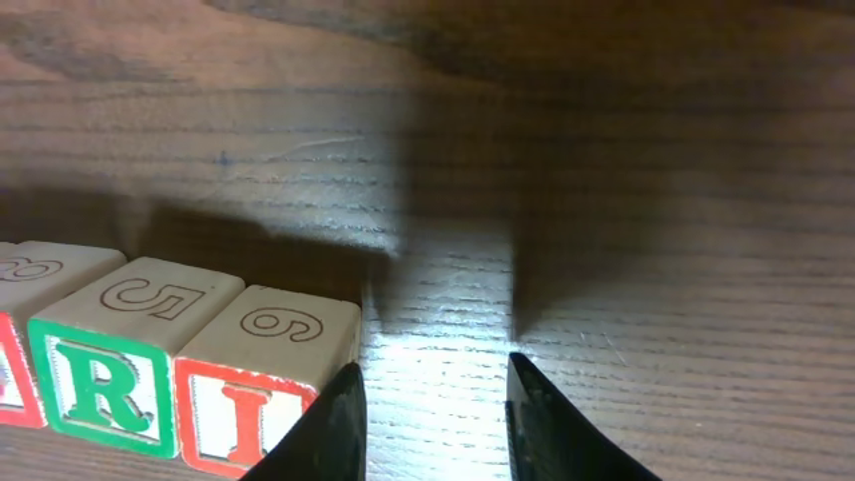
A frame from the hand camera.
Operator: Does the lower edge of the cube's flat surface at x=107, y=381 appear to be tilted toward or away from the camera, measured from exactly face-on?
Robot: away from the camera
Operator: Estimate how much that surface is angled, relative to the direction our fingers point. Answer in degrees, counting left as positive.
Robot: 8
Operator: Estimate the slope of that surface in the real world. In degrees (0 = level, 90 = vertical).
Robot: 3°
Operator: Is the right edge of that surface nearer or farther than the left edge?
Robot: nearer
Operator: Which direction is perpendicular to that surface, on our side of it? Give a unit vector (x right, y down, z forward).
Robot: [-0.13, 0.31, -0.94]
